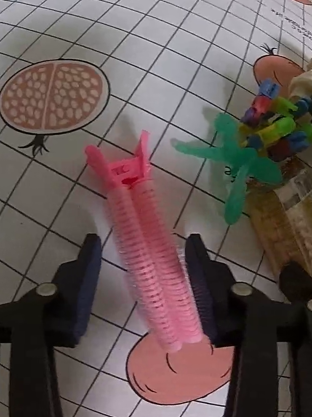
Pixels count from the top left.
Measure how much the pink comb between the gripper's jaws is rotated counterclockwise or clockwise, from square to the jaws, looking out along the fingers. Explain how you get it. Ends: upper x=112, y=137; lower x=182, y=348
Axis, lower to upper (right, down, forward): [-0.32, -0.95, -0.02]
Fingers: [-0.07, -0.38, 0.92]
Result: 20 deg CCW
